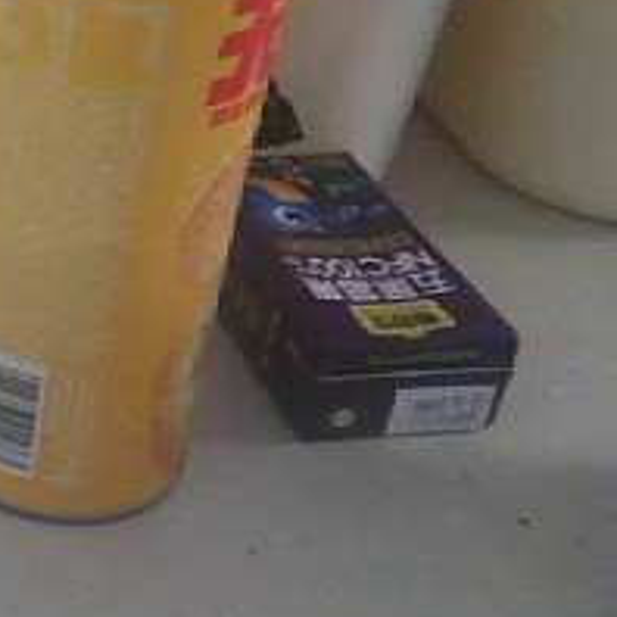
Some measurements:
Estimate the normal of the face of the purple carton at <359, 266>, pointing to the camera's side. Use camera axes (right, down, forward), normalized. (0.21, -0.79, -0.58)
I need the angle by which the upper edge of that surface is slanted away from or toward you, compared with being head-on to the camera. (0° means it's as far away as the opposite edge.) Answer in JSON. {"direction": "away", "degrees": 55}
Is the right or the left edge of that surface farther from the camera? the right edge
